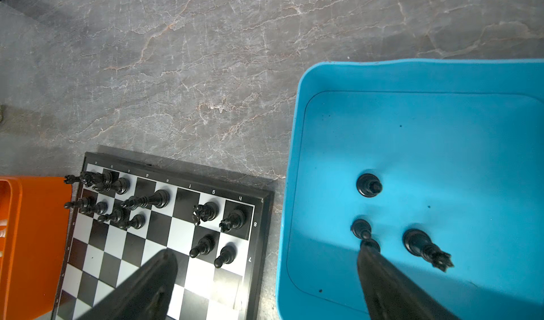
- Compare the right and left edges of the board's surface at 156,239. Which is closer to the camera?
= right
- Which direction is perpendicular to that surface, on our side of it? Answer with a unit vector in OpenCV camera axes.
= [-0.27, -0.06, -0.96]
